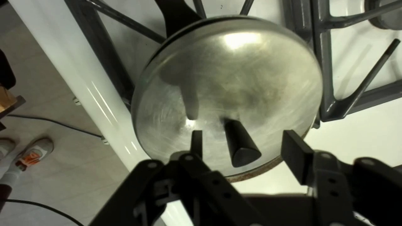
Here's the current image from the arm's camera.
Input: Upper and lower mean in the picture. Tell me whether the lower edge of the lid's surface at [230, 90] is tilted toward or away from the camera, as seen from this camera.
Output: Away.
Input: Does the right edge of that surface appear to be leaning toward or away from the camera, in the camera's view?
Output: Away.
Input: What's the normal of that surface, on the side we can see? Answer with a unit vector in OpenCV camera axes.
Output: [0.14, 0.57, -0.81]
